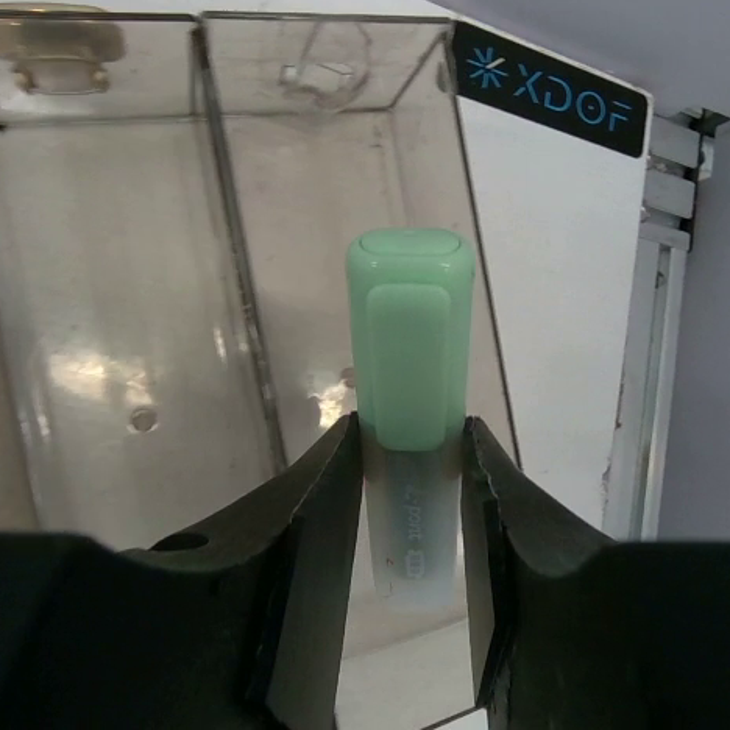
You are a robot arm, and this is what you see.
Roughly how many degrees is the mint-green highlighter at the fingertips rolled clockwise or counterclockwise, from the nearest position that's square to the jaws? 2 degrees clockwise.
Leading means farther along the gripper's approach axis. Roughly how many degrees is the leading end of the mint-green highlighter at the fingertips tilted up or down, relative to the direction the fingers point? 74 degrees up.
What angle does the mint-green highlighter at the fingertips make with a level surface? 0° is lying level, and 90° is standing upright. 34 degrees.
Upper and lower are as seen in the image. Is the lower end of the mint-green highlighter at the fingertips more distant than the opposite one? Yes.
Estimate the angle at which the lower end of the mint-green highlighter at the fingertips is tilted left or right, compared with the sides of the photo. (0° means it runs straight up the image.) 1 degree left.
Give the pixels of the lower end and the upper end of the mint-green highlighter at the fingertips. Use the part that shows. 409,609 and 414,228
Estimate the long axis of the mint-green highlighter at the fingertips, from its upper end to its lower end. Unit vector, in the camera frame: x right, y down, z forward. [0.03, 0.82, 0.57]
